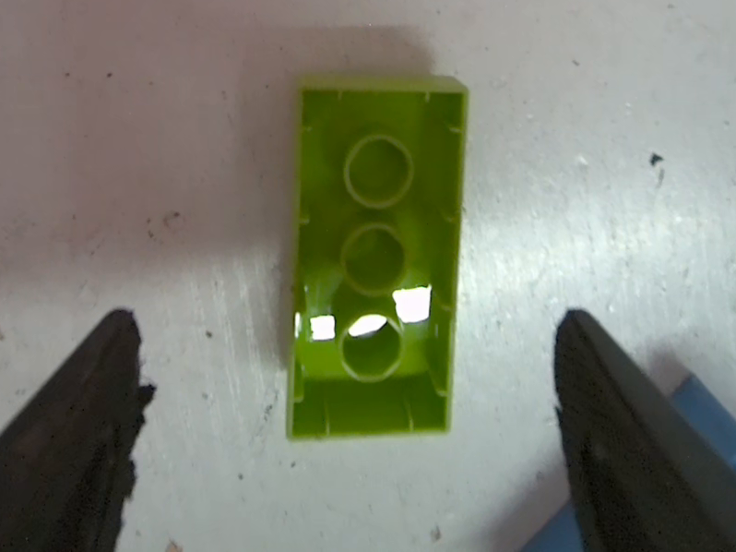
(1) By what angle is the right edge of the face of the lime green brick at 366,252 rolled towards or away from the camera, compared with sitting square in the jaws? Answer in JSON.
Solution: {"direction": "away", "degrees": 5}
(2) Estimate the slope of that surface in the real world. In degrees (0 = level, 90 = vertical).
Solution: 0°
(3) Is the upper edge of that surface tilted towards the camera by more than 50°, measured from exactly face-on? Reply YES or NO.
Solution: NO
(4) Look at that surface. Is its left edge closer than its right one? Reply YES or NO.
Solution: YES
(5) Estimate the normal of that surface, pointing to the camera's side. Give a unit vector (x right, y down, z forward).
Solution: x=0.13, y=0.49, z=-0.86
